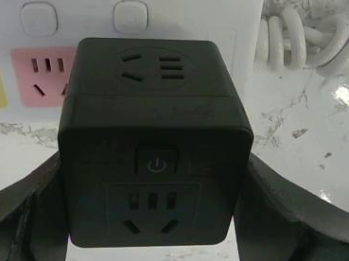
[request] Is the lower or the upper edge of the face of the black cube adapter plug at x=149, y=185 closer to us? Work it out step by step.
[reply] Normal (right, down, forward): (0.09, 0.60, -0.79)
Result: upper
